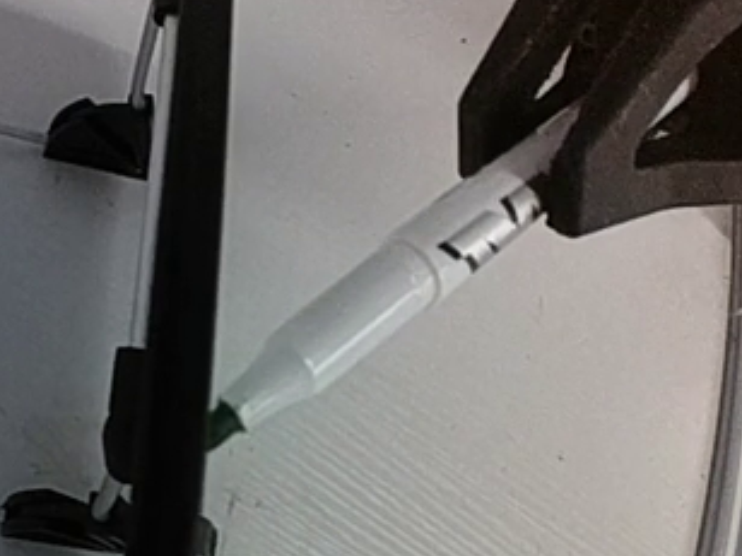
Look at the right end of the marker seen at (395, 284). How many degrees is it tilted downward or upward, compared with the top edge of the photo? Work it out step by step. Ends: right (587, 128); left (201, 437)
Result: Up by 39 degrees.
